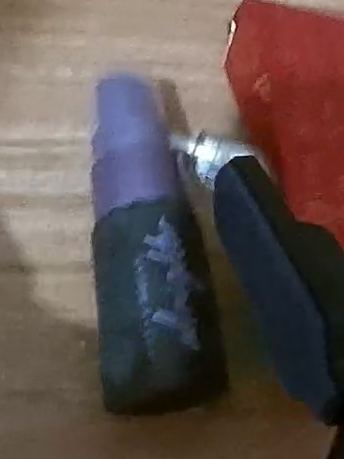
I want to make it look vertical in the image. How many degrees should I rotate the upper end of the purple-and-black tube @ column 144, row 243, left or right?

turn it right by 7 degrees

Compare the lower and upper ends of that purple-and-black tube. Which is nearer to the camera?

the lower end

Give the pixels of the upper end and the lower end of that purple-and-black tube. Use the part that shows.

column 121, row 72 and column 163, row 413

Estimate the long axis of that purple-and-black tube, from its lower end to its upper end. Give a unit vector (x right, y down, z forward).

x=-0.15, y=-0.85, z=0.50

